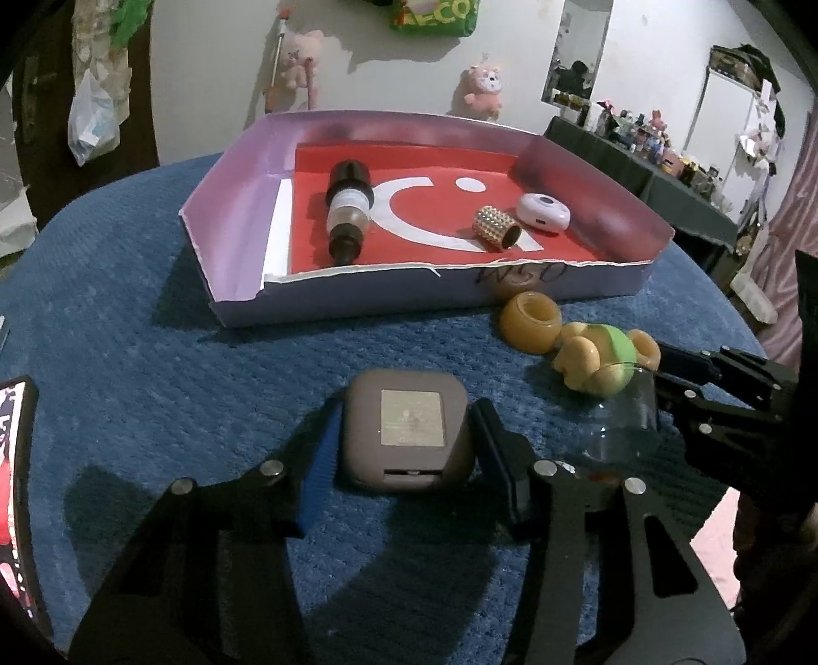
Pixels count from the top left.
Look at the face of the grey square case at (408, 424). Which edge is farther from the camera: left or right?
right
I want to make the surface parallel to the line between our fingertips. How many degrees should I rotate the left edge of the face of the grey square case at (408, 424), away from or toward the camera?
turn it away from the camera by 7 degrees
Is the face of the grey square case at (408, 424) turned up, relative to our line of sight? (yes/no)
yes
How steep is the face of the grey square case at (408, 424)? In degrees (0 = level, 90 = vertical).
1 degree
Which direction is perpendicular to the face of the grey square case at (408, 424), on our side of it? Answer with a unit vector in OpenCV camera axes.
[0.14, -0.63, -0.76]
